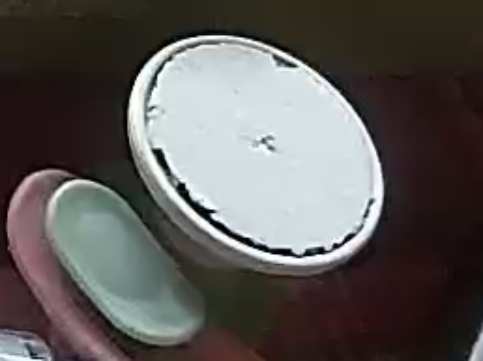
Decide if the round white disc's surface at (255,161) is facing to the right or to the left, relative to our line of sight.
to the right
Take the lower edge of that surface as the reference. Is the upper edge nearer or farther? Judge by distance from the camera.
farther
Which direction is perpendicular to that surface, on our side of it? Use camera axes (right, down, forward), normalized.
[0.44, -0.54, -0.72]
